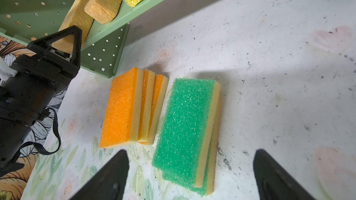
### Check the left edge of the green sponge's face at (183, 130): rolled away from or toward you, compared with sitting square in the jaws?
Away from me.

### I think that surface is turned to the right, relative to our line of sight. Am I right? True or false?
False.

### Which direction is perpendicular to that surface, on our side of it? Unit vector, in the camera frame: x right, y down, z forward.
[-0.61, -0.27, -0.74]

